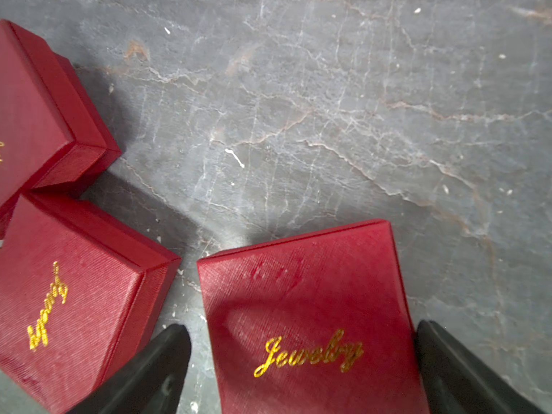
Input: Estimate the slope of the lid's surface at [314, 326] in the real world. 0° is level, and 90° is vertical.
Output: 4°.
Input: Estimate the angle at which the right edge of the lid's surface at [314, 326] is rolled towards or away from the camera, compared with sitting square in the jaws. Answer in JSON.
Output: {"direction": "towards", "degrees": 7}
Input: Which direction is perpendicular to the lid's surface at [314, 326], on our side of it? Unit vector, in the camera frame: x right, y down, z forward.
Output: x=-0.24, y=-0.03, z=-0.97
